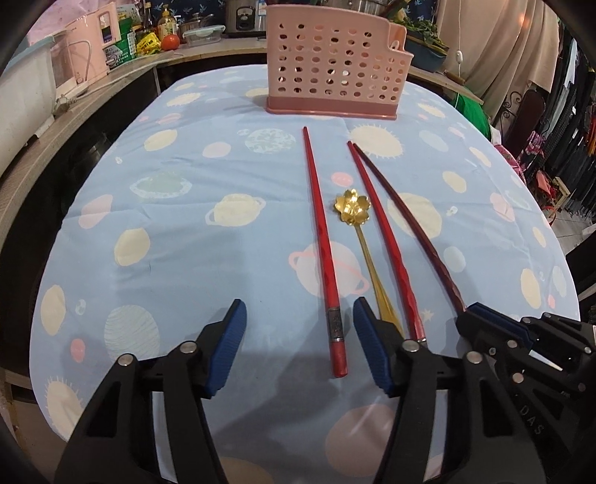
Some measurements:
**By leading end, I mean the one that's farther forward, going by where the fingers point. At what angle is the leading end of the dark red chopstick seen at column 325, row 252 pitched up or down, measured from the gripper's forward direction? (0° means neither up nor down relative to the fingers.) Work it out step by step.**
Ends: upper column 304, row 126; lower column 340, row 377
Axis, lower to upper (right, down, forward): x=-0.06, y=-0.84, z=0.54
Fingers: x=-0.01, y=-0.26, z=0.96
Result: Up by 42 degrees.

